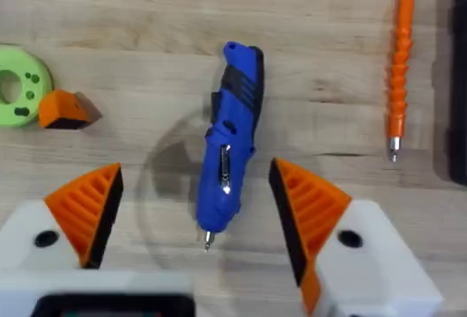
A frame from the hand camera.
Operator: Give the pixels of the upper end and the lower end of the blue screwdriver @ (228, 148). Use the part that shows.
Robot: (249, 44) and (208, 251)
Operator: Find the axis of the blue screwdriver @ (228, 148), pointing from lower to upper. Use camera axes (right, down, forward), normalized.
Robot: [0.19, -0.98, -0.01]
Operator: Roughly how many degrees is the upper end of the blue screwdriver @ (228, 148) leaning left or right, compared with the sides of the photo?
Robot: Right by 11 deg
